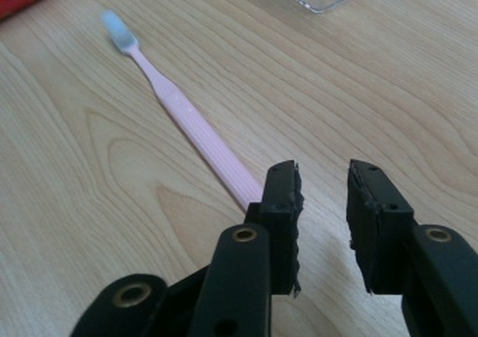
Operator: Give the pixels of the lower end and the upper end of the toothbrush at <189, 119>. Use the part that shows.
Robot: <257, 203> and <103, 13>
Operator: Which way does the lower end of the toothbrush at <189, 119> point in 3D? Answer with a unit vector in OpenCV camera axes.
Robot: [0.55, 0.67, -0.49]
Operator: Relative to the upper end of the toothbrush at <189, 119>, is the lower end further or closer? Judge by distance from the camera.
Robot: Closer.
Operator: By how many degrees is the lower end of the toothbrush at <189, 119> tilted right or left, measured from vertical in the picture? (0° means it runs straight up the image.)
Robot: 39 deg right.
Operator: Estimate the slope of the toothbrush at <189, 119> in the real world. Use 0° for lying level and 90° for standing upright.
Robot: 0 deg.
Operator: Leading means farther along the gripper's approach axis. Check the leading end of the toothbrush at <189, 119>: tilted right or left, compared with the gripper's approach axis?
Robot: Left.
